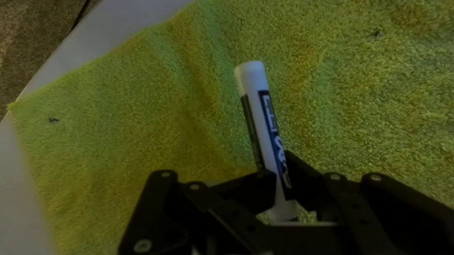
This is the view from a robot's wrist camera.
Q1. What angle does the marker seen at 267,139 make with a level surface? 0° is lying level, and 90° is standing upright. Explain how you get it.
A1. Ends: upper 245,62; lower 291,220
Axis, lower to upper (right, down, forward): [-0.27, -0.96, 0.08]
Up: [-0.25, 0.04, -0.97]
Result: 2 degrees

